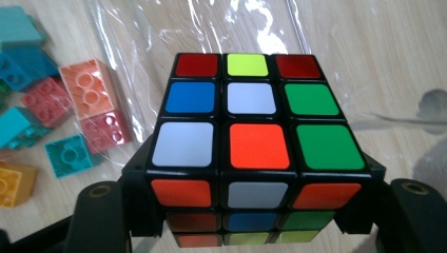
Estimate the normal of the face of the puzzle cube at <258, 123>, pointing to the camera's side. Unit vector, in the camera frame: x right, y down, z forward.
x=0.02, y=-0.64, z=-0.77
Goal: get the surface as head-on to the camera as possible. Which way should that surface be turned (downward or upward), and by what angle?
Turn it 41° down
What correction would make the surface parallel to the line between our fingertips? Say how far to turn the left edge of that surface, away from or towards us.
Turn it 1° away from us
